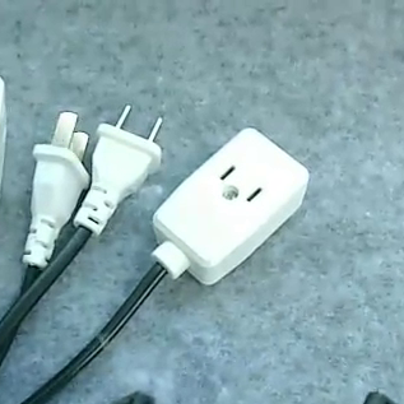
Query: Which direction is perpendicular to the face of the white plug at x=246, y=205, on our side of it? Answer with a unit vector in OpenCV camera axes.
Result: (0.03, -0.57, -0.82)
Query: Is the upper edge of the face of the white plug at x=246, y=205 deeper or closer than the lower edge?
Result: Deeper
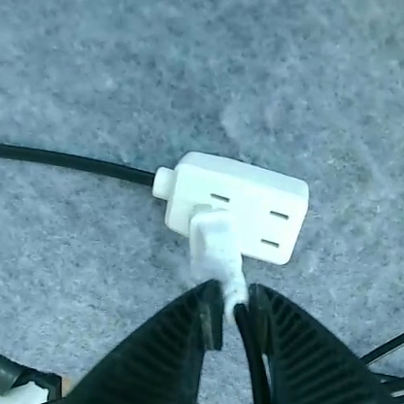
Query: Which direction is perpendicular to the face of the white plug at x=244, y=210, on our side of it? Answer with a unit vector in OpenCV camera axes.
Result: (-0.25, 0.39, -0.89)
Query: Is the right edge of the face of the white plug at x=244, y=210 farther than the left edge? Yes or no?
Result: No
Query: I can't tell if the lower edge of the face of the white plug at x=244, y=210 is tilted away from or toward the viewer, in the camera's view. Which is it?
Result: Away
